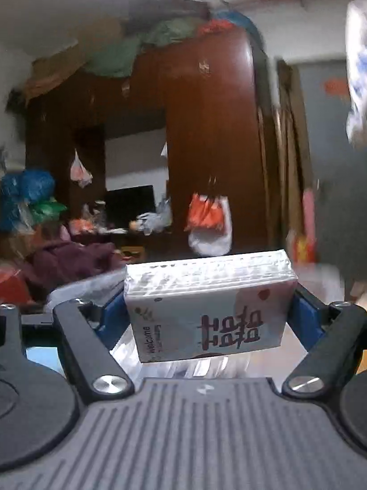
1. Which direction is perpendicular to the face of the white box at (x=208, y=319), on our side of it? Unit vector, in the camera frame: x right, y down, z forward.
[0.04, 0.47, -0.88]
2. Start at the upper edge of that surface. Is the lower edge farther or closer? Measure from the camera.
farther
